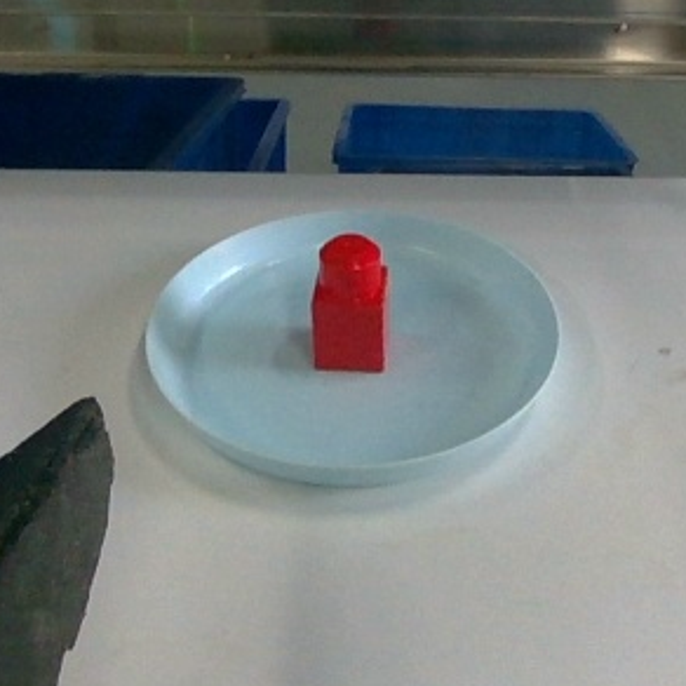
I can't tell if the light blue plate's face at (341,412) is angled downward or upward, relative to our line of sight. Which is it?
Upward
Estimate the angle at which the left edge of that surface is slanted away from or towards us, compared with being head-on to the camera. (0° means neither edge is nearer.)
1° away from us
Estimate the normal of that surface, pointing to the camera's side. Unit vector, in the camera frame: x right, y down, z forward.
(-0.01, -0.77, -0.64)
